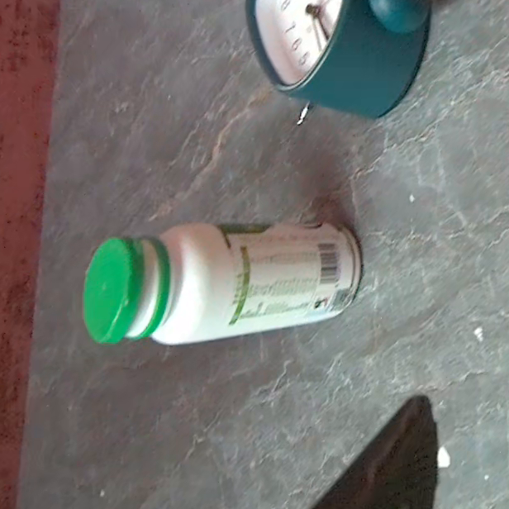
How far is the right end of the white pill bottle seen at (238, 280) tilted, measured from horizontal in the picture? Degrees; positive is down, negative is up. -6
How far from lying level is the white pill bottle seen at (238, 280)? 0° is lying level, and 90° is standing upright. 87 degrees
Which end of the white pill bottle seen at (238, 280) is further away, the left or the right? right
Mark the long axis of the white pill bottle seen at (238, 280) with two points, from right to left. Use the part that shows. (361, 267) and (83, 297)
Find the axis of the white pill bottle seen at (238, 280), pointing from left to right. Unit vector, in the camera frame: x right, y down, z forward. [0.89, -0.01, 0.45]
